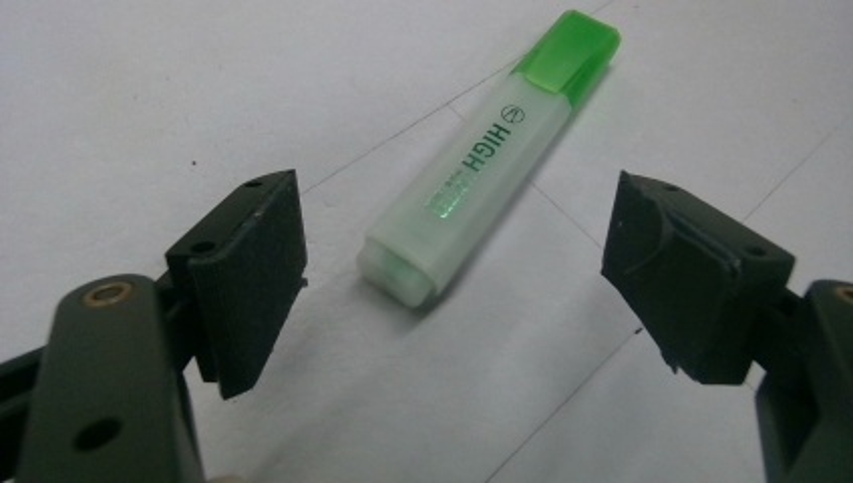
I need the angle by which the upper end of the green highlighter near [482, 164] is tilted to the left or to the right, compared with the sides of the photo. right by 38°
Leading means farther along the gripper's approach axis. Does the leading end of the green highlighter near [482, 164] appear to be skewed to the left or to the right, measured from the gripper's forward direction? right
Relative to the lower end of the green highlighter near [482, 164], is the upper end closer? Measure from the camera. no
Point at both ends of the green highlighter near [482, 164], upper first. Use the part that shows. [598, 16] and [383, 292]
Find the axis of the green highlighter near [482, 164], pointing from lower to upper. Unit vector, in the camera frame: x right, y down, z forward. [0.57, -0.73, 0.37]
